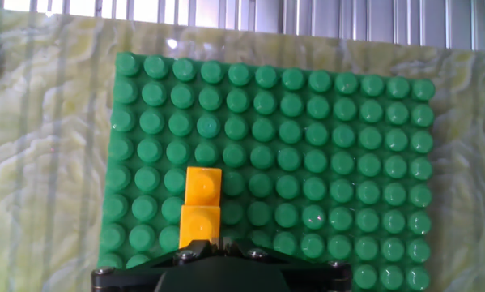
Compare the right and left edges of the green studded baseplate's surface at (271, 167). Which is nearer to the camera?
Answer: left
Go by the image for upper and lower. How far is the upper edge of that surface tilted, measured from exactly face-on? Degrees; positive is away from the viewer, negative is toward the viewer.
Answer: 3
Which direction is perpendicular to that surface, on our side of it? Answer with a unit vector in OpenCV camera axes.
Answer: x=0.14, y=-0.10, z=-0.98
